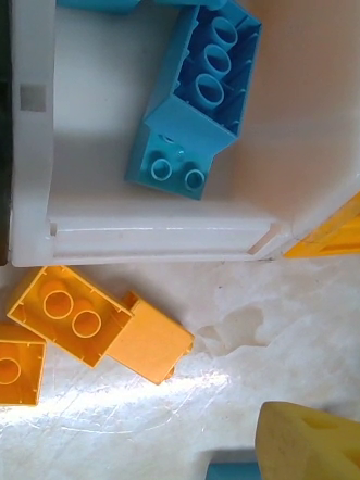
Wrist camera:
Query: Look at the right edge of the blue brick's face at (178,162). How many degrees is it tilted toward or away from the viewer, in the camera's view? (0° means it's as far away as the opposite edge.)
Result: 22 degrees away
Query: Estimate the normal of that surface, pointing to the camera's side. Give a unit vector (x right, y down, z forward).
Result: x=0.37, y=0.27, z=-0.89
